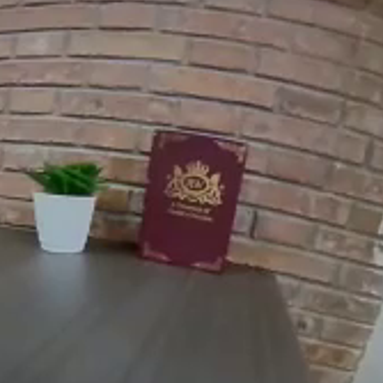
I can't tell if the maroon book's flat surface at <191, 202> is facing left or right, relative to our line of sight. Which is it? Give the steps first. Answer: Normal (right, down, forward): (-0.16, 0.00, -0.99)
Result: Left.
